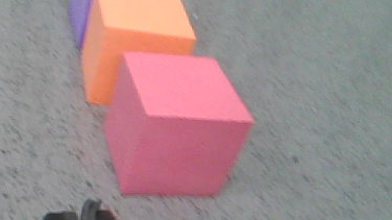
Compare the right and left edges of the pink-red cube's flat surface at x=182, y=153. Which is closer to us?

the left edge

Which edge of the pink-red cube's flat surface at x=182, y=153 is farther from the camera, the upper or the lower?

the lower edge

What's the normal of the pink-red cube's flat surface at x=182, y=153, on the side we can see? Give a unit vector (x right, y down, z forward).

[0.30, 0.61, -0.73]

